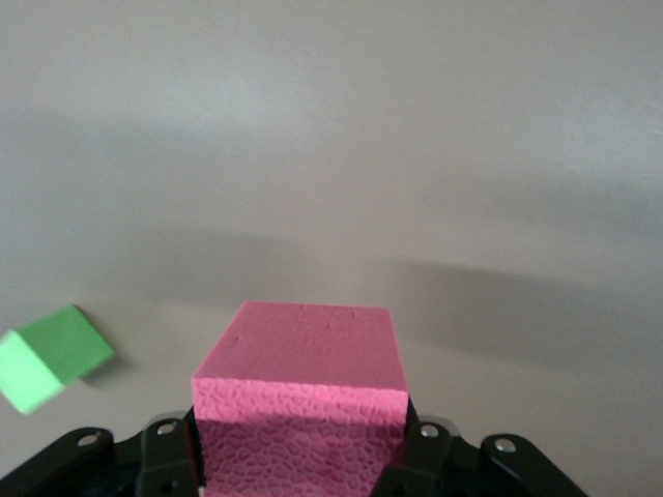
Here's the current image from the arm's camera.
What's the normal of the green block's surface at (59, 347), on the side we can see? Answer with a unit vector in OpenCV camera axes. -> x=0.76, y=-0.56, z=-0.33
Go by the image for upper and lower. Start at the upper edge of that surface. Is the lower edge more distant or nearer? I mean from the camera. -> Nearer.
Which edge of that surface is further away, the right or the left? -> The right edge.
